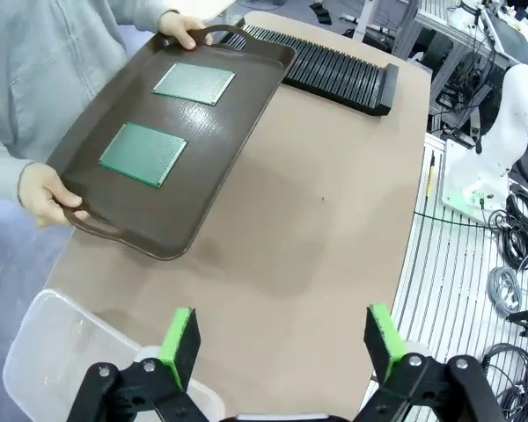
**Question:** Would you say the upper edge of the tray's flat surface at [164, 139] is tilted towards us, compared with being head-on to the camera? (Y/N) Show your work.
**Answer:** Normal (right, down, forward): [-0.04, -0.42, -0.91]
Result: N

